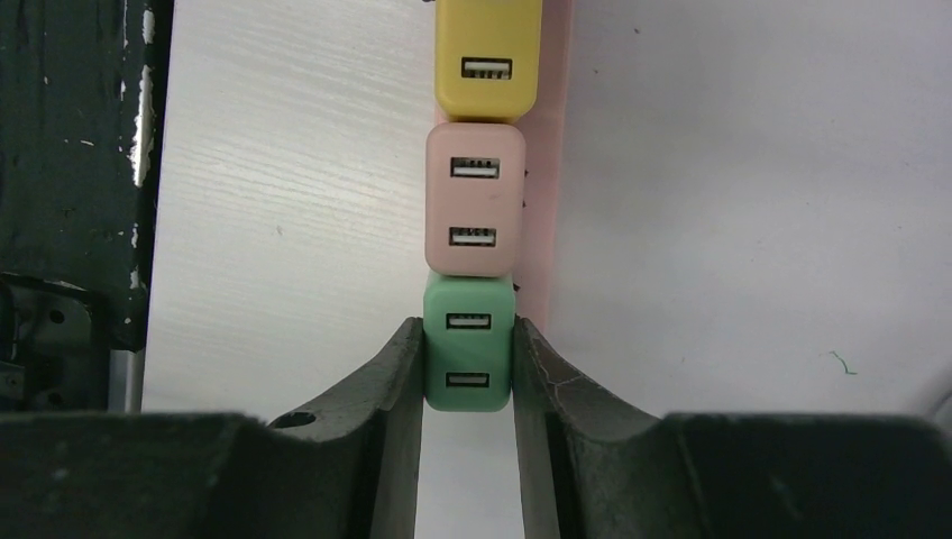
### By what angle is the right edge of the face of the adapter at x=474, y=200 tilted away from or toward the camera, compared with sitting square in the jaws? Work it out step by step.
Normal (right, down, forward): (0.00, 0.25, -0.97)
Line between the fingertips: (1.00, 0.00, 0.00)
Result: 0 degrees

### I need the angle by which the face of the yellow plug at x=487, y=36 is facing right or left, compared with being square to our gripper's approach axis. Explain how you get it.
Normal (right, down, forward): (-0.01, 0.26, -0.97)
Fingers: (0.00, -0.77, 0.63)
Result: 1 degree left

